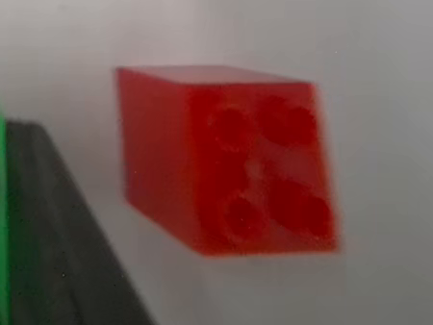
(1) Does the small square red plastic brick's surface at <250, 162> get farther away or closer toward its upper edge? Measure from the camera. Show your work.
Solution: Normal (right, down, forward): x=0.45, y=0.19, z=-0.87
Result: closer
